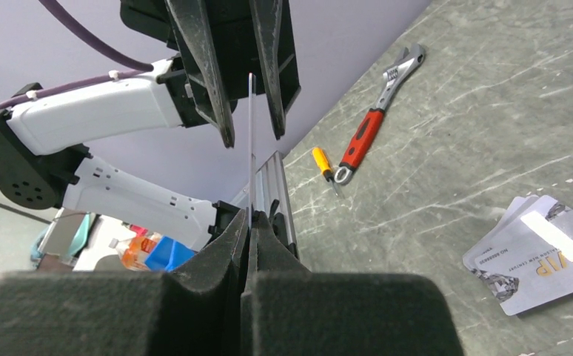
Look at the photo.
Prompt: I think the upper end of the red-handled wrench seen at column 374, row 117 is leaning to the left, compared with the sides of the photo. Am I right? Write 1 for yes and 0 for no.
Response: 0

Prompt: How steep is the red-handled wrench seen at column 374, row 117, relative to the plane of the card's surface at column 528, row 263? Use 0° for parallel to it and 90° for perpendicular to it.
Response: 0°

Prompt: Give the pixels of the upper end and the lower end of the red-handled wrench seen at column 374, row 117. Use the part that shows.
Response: column 414, row 42 and column 338, row 183

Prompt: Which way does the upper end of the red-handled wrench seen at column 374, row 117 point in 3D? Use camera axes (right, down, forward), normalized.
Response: x=0.48, y=-0.87, z=0.07

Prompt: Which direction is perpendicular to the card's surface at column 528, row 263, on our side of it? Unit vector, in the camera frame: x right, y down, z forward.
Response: x=-0.76, y=-0.45, z=-0.47

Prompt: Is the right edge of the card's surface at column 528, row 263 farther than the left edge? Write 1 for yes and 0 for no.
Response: 0

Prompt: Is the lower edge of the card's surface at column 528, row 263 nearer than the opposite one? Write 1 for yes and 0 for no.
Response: 1

